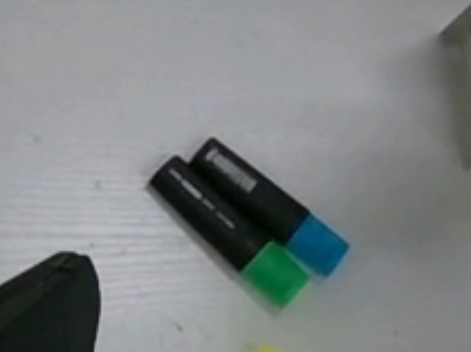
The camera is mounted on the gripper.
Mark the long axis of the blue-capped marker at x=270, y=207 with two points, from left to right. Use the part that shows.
x=201, y=150 and x=338, y=264

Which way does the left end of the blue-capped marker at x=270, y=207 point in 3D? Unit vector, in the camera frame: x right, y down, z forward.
[-0.77, -0.64, 0.00]

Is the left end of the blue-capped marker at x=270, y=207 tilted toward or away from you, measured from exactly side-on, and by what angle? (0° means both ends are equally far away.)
3 degrees toward.

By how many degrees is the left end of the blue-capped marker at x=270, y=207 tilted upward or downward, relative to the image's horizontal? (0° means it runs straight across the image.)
40 degrees up.

